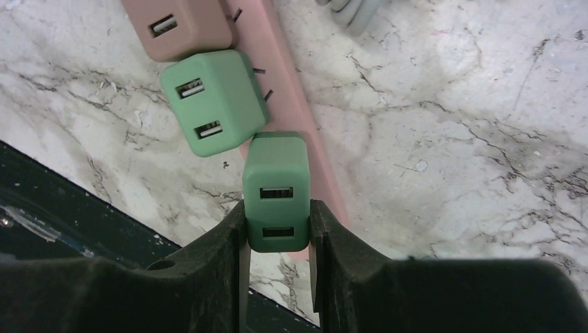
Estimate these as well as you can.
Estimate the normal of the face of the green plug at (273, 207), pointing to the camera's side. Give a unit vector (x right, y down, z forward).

x=0.02, y=0.38, z=-0.93

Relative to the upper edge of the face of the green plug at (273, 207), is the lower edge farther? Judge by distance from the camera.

yep

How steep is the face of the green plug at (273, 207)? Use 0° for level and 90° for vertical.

12 degrees

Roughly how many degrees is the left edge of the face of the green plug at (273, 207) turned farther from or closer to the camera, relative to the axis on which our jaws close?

closer by 1 degree

